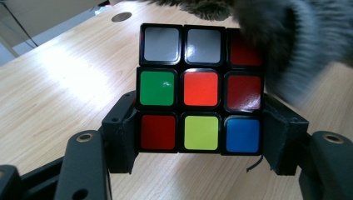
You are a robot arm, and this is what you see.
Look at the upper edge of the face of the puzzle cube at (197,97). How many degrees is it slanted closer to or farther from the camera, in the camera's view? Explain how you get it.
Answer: Normal (right, down, forward): [-0.02, 0.00, -1.00]
Result: Farther by 1°.
